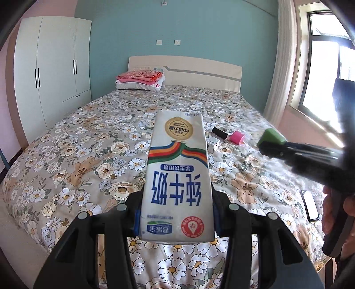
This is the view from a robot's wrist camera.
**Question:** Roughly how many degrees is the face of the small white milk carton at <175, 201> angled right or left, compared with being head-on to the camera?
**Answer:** right by 5°

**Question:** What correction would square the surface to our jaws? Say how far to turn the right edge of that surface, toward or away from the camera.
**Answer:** turn it toward the camera by 5°

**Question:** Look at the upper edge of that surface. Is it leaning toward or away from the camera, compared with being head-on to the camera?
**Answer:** away

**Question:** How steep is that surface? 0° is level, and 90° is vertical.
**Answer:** 15°

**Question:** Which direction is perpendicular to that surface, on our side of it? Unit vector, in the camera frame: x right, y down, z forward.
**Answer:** x=0.09, y=-0.67, z=-0.74

